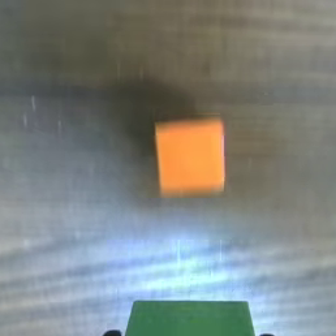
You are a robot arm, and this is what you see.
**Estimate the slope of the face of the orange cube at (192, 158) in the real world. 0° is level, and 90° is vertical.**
4 deg.

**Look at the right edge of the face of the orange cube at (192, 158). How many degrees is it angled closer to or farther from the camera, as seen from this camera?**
Closer by 3 deg.

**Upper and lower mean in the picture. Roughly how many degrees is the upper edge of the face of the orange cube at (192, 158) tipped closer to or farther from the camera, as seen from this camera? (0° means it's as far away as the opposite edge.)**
Farther by 2 deg.

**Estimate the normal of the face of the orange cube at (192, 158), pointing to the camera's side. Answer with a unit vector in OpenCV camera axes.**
(-0.11, -0.01, -0.99)

